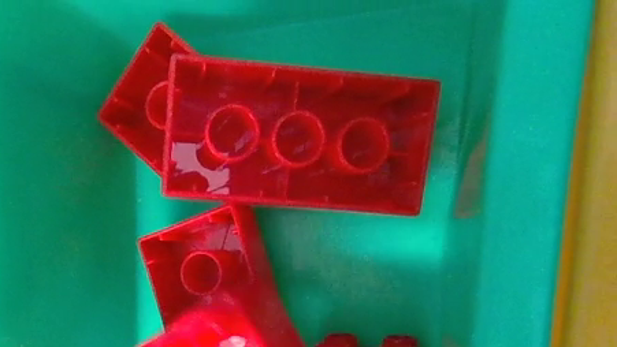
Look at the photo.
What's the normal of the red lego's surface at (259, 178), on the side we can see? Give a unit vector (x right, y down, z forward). [0.25, -0.01, -0.97]
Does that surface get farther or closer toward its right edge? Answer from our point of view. farther
